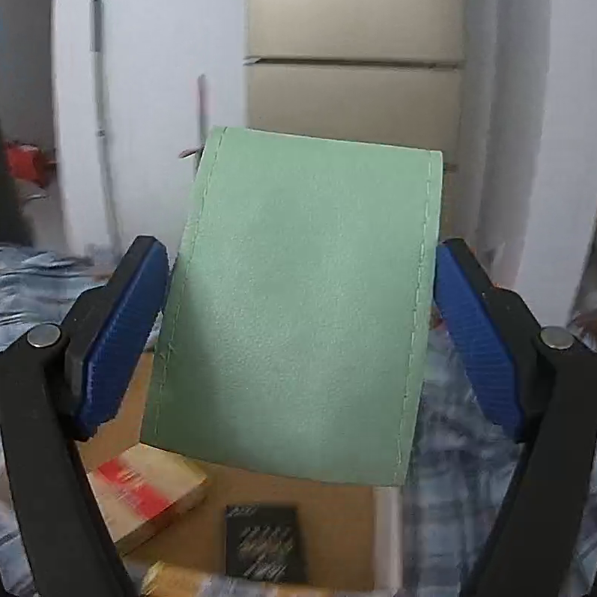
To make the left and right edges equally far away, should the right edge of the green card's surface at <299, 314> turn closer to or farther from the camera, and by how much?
0 degrees
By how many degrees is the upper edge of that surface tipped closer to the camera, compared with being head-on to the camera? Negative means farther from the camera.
-5
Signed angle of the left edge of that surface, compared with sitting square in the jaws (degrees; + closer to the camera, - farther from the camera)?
-1
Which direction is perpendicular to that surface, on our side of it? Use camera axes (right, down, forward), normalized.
x=-0.01, y=-0.13, z=-0.99
